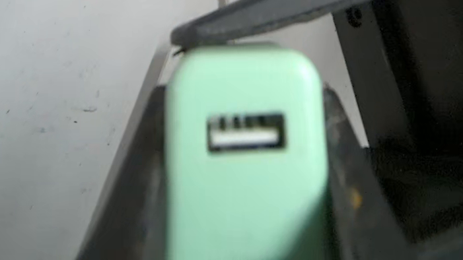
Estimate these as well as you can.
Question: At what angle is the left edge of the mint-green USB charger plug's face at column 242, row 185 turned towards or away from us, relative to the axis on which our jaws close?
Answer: 1 deg towards us.

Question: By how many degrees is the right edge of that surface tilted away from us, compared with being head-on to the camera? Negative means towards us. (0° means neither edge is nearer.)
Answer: 1

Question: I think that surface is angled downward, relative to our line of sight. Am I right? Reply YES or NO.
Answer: YES

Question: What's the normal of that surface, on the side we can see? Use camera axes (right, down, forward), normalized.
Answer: x=0.00, y=0.16, z=-0.99

